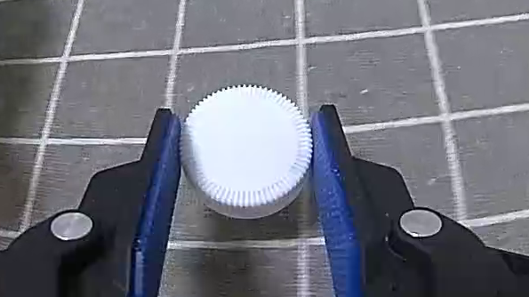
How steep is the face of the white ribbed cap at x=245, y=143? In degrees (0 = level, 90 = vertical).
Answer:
7 deg
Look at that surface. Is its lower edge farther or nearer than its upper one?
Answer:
nearer
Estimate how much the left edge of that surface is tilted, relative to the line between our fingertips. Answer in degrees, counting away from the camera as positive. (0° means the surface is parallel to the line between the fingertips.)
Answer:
6
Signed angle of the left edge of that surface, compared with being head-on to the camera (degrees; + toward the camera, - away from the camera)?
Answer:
-6
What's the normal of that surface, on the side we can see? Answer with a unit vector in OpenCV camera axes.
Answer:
[-0.07, -0.34, -0.94]
